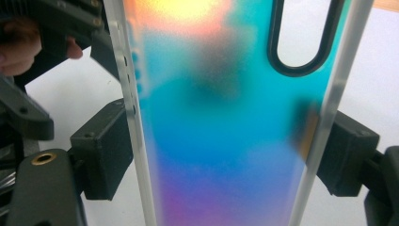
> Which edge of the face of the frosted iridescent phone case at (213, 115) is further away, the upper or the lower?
Lower.
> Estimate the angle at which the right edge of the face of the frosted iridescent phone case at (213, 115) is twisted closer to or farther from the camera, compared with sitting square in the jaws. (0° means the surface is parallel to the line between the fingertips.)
2° closer.
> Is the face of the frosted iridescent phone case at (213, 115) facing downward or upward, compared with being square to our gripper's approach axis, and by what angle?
7° down.
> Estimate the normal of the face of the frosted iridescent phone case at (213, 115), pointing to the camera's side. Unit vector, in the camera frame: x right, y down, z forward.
x=-0.03, y=0.42, z=-0.91
